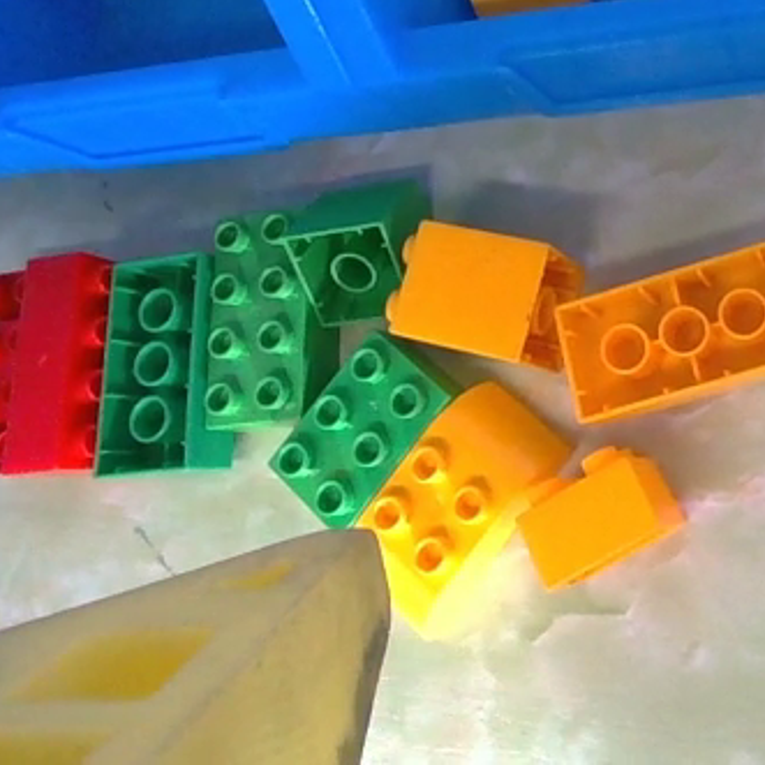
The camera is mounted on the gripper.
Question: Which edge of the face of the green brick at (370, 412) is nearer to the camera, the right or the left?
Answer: right

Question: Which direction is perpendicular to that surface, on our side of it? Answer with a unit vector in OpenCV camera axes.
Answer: x=-0.50, y=-0.08, z=-0.86

